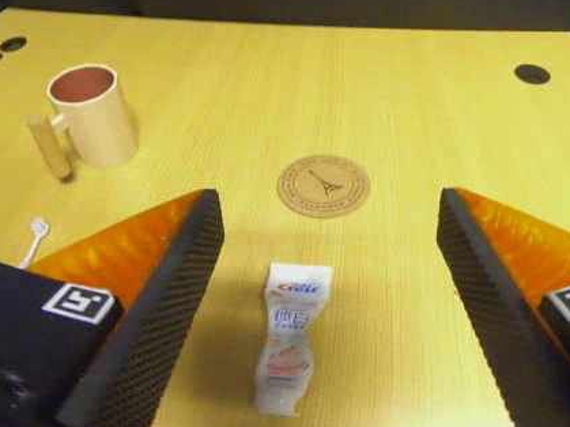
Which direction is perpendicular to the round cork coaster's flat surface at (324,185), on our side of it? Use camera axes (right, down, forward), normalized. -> x=-0.03, y=-0.57, z=-0.82
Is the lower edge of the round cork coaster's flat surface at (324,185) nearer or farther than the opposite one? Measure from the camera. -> Nearer
